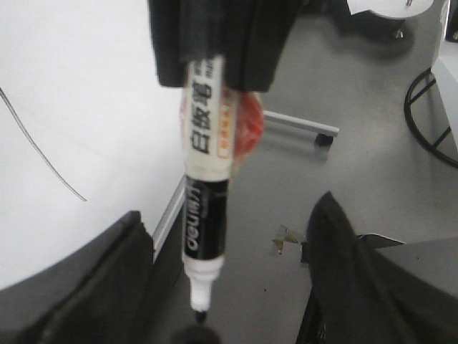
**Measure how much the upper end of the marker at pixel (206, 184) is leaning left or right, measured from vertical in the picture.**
1° right

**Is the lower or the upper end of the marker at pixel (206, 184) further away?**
lower

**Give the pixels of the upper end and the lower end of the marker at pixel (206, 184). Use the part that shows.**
(209, 55) and (203, 322)

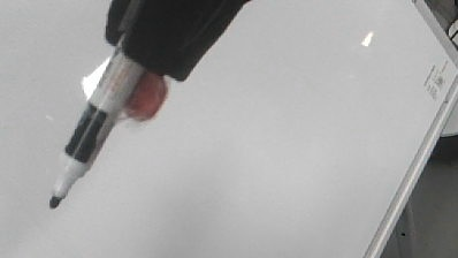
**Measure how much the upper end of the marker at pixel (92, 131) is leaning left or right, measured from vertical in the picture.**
28° right

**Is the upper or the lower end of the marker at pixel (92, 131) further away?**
lower

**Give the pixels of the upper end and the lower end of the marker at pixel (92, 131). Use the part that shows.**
(132, 55) and (51, 208)

